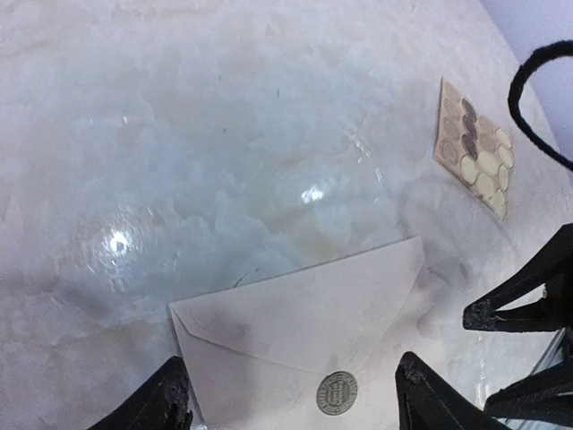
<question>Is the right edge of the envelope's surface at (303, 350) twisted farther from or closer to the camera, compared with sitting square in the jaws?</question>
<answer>farther</answer>
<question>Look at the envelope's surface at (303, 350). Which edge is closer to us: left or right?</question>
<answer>left</answer>
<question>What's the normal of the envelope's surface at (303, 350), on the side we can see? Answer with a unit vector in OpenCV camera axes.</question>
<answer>(0.38, -0.25, -0.89)</answer>
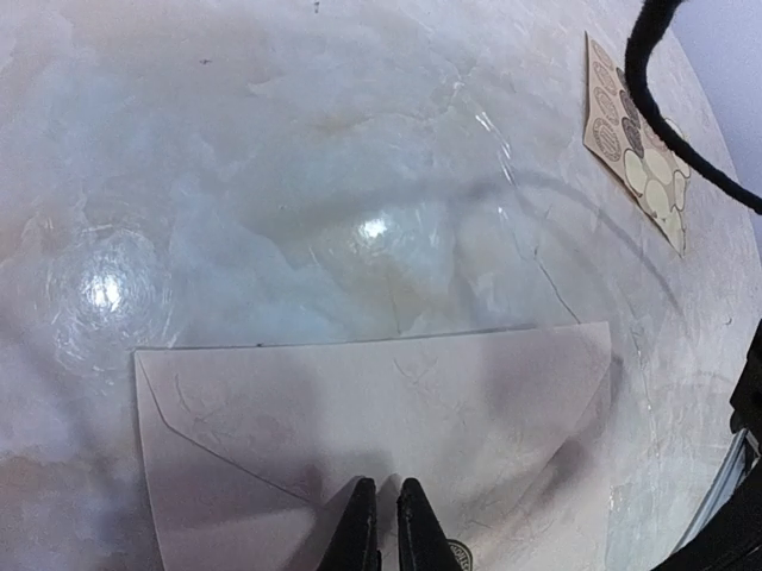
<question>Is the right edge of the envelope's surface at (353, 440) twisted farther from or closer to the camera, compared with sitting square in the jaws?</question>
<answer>farther</answer>
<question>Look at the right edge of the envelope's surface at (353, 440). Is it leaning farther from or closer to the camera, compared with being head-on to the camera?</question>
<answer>farther</answer>
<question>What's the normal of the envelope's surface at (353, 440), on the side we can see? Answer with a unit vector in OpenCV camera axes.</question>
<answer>(0.47, -0.18, -0.86)</answer>
